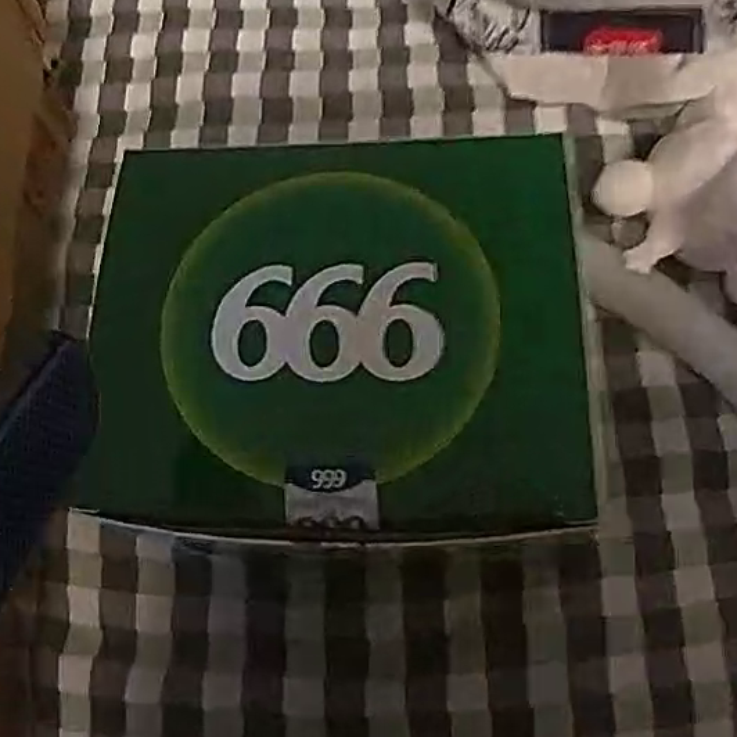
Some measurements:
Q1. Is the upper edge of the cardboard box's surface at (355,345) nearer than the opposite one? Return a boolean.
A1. false

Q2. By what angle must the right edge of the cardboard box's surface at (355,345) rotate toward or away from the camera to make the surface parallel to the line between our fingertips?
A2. turn it away from the camera by 3 degrees

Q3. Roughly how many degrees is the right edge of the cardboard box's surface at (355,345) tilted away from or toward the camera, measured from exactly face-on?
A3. toward by 8 degrees

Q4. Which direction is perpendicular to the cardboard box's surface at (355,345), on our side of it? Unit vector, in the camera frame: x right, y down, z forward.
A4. x=-0.12, y=-0.28, z=-0.95

